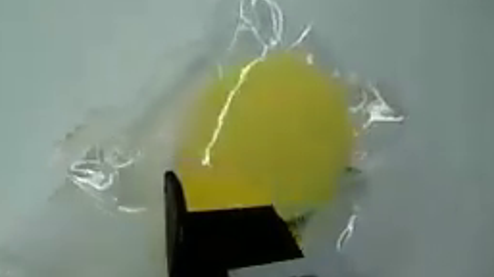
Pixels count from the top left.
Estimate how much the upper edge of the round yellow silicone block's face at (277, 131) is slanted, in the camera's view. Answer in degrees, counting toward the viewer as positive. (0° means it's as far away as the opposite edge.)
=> -20
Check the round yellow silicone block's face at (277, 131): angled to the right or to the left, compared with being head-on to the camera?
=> right
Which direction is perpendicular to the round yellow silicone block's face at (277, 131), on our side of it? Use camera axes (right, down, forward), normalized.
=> (0.35, -0.29, -0.89)
